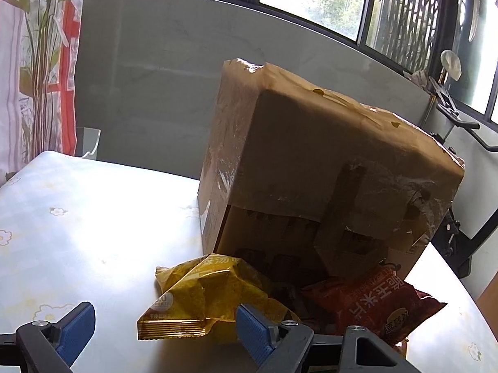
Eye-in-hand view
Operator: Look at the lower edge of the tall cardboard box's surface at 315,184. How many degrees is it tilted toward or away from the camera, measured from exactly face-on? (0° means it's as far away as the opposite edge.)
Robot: Away from the camera by 29°.
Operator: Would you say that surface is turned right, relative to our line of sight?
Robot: Yes.
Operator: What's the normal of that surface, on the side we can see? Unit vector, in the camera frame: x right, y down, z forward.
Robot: x=0.15, y=0.46, z=-0.88
